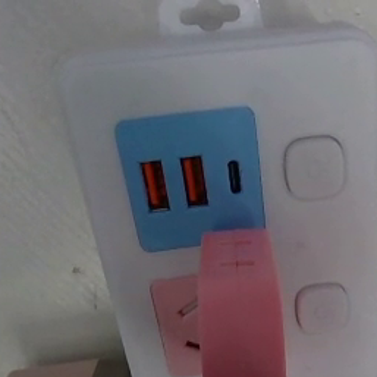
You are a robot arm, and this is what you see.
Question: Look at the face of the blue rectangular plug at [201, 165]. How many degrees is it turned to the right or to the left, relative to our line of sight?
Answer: left by 1 degree

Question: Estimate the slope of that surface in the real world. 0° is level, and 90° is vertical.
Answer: 4 degrees

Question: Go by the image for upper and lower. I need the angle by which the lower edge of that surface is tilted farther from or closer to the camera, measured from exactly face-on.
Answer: farther by 13 degrees

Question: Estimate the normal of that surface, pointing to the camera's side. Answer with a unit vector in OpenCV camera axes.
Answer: (-0.04, 0.26, -0.97)

